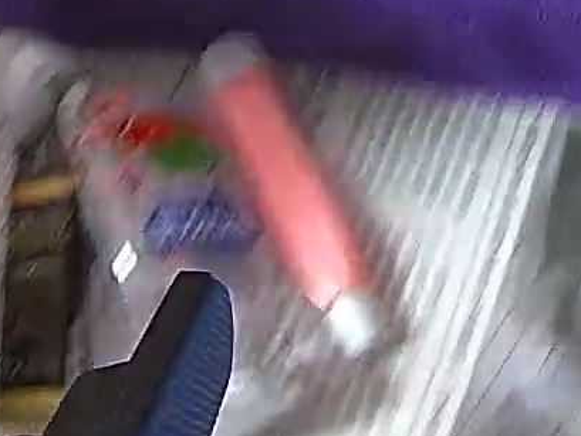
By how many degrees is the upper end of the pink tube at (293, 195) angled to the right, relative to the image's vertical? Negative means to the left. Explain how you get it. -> Ends: upper (216, 42); lower (374, 347)
Result: -27
